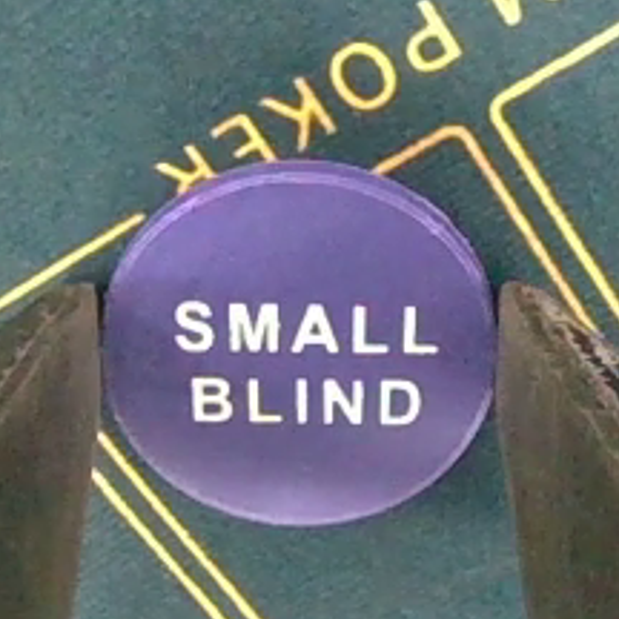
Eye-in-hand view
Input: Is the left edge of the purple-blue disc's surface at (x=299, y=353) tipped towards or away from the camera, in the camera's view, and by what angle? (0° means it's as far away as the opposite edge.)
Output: away by 2°
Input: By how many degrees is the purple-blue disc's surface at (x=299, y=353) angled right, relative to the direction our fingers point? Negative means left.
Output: -2
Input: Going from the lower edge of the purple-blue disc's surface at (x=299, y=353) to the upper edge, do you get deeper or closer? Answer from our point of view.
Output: closer
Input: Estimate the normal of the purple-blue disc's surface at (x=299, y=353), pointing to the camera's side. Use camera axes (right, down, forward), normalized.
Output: x=-0.02, y=0.39, z=-0.92
